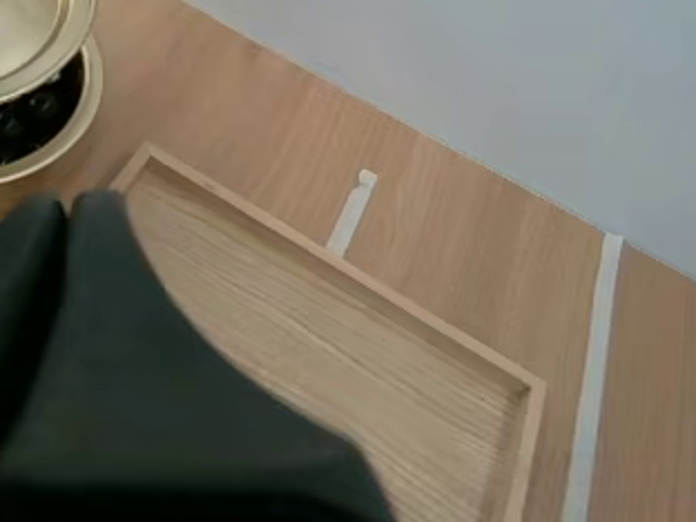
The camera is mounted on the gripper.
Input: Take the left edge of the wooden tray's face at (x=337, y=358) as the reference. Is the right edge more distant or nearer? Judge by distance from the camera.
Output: more distant
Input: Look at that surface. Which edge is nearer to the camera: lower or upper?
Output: the lower edge
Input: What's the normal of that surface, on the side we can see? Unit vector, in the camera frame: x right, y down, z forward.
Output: (0.36, -0.48, -0.80)
